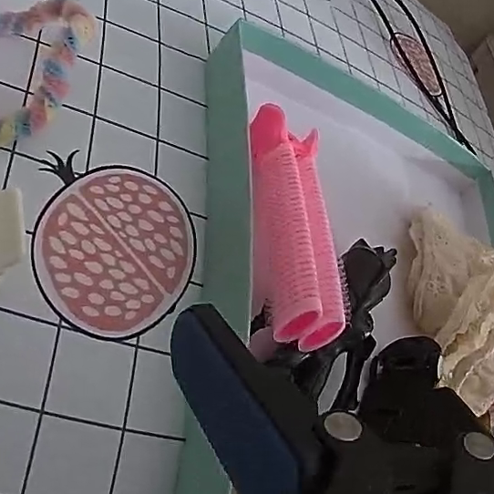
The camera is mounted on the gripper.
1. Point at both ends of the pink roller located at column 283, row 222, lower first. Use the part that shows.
column 294, row 341 and column 262, row 104
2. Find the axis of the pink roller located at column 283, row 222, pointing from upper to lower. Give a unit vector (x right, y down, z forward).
(0.06, 0.76, -0.65)
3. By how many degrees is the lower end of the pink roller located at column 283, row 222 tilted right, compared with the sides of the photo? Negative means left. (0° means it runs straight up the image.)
8
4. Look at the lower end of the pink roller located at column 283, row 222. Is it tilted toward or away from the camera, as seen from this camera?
Toward.
